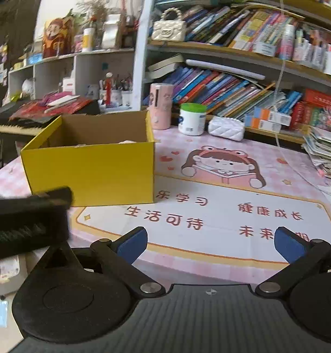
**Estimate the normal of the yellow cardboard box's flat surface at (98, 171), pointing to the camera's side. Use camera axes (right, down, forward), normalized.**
(0.13, 0.53, -0.84)

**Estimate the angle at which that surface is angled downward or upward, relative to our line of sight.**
Down by 31 degrees

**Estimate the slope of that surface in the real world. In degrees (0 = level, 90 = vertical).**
90 degrees

